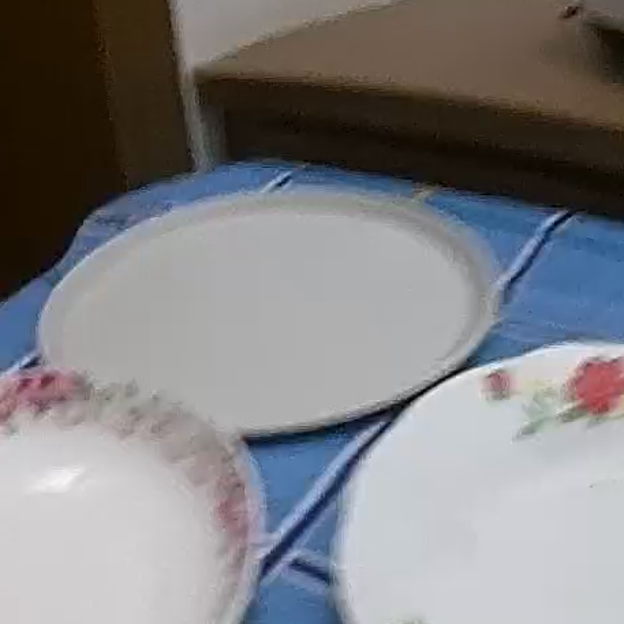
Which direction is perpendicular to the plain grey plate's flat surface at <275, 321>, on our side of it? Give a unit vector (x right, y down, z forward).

[-0.08, -0.85, -0.53]

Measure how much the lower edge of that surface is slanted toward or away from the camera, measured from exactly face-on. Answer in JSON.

{"direction": "toward", "degrees": 58}

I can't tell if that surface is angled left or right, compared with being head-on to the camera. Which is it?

Left.

